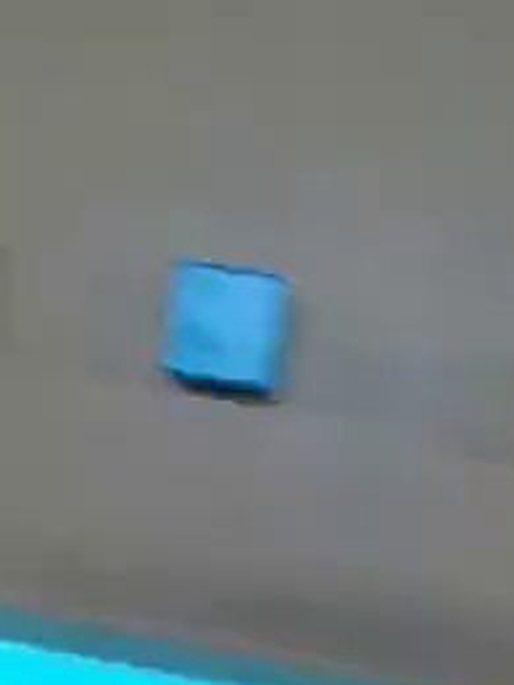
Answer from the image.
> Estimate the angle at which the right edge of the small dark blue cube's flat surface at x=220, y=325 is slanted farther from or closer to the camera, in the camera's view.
closer by 7 degrees
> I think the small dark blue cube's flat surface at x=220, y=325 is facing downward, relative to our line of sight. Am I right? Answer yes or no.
no
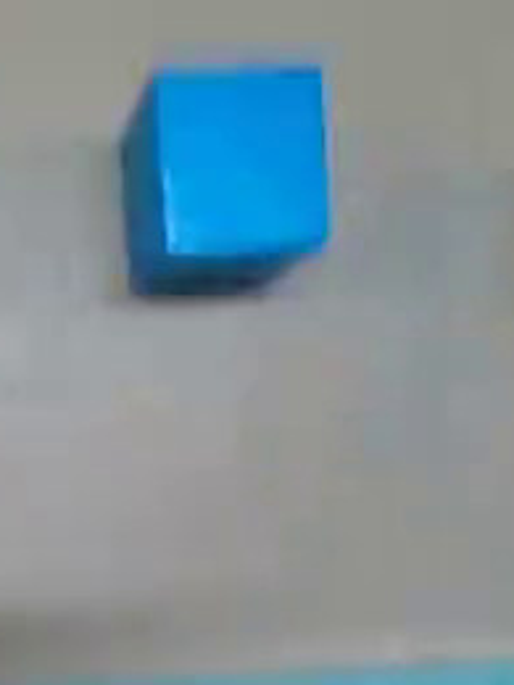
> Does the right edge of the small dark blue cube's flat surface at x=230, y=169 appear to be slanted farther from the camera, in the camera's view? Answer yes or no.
yes
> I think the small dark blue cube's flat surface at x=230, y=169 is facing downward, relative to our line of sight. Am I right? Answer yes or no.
no
